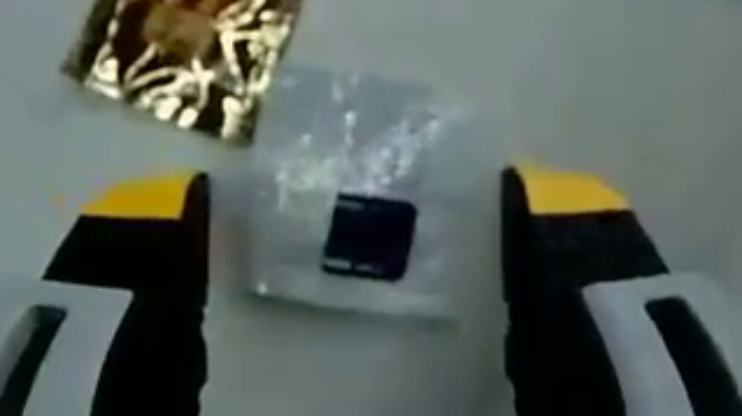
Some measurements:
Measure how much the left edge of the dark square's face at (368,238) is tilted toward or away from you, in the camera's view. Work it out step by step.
Normal (right, down, forward): (0.04, -0.01, -1.00)
Result: toward by 2 degrees
